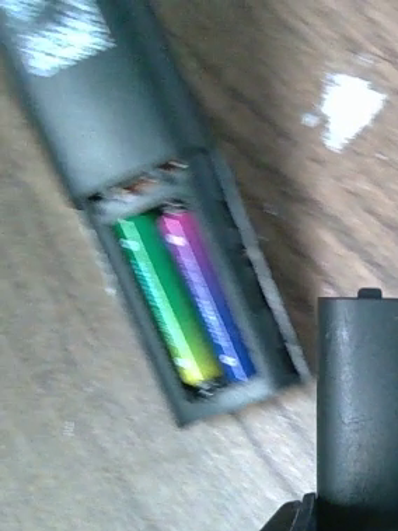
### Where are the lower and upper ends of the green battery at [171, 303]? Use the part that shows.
[207, 385] and [132, 216]

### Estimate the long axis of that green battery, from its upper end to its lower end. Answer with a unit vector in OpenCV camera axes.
(0.35, 0.93, -0.09)

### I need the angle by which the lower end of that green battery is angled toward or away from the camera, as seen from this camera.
3 deg toward the camera

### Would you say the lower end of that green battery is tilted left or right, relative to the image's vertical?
right

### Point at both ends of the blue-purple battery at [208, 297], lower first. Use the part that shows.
[243, 381] and [171, 208]

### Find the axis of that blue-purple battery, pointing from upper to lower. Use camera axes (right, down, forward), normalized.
(0.34, 0.93, -0.10)

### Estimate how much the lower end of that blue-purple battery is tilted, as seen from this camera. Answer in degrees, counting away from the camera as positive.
-3

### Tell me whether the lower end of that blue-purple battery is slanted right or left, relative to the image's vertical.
right

